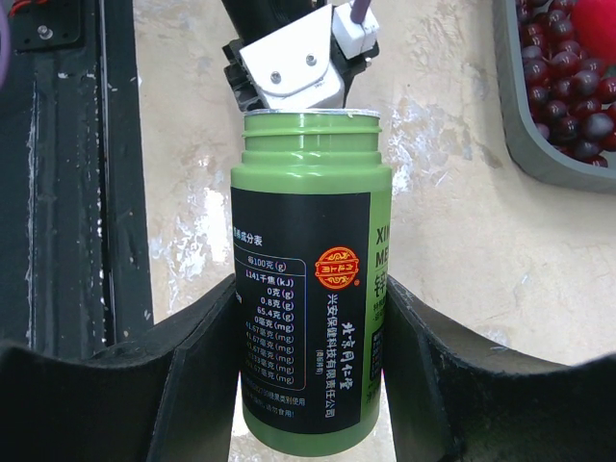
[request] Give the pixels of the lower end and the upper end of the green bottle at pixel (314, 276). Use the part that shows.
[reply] (316, 456) and (312, 110)
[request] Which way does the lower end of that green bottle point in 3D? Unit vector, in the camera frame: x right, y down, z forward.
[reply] [0.02, 0.98, 0.19]
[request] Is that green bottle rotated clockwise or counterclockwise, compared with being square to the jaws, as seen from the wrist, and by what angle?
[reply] 1° CCW
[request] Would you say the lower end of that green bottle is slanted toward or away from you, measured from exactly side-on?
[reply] Away
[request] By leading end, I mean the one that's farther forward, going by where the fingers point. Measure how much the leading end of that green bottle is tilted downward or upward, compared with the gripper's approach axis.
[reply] 52° up
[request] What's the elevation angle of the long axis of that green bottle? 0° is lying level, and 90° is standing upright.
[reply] 28°
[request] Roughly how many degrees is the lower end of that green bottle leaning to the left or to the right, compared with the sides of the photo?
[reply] 1° right
